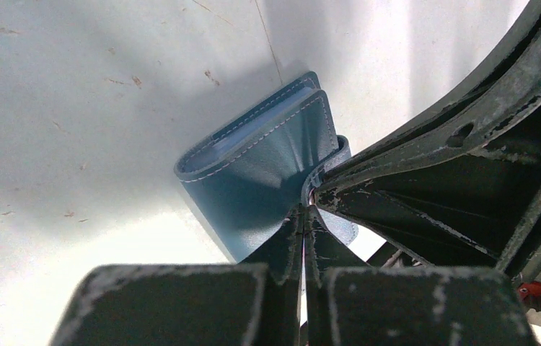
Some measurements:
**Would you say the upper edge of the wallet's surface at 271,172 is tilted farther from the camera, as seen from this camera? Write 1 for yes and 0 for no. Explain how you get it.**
Normal (right, down, forward): [0.56, 0.34, -0.76]
Result: 0

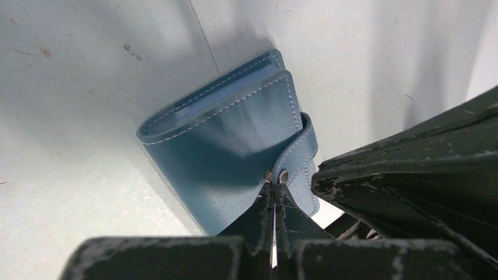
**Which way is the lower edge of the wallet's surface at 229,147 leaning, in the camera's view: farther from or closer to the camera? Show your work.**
Normal (right, down, forward): [0.42, 0.41, -0.81]
Result: farther

